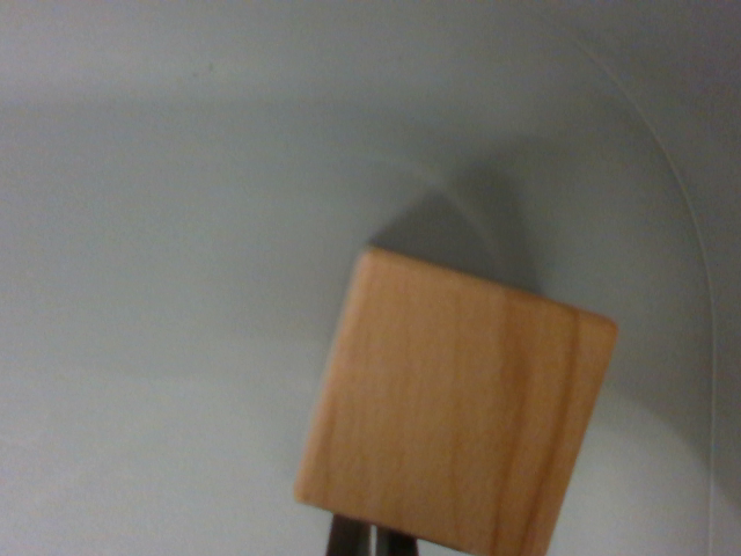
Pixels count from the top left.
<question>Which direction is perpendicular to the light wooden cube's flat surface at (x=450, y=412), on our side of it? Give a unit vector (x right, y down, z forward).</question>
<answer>[-0.04, 0.05, -1.00]</answer>
